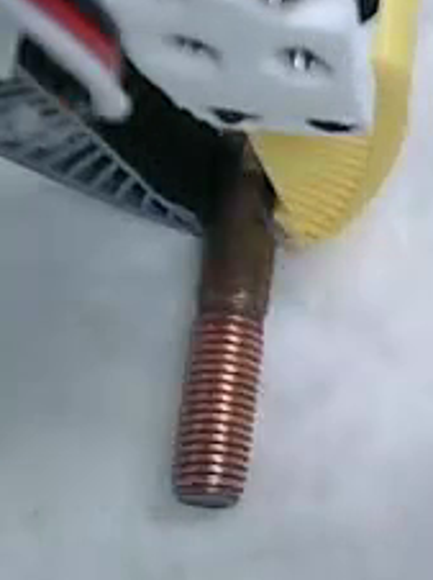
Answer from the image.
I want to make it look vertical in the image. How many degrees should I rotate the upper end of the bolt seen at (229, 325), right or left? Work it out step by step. Ends: upper (256, 142); lower (202, 506)
Result: turn it 8 degrees left
